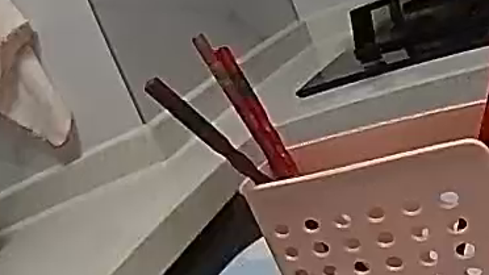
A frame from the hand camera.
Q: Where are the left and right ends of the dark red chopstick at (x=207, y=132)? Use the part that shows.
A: (x=148, y=80) and (x=265, y=184)
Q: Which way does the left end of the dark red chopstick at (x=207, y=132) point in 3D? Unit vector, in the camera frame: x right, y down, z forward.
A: (-0.70, -0.65, -0.29)
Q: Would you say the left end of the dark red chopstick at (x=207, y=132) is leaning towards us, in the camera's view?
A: Yes
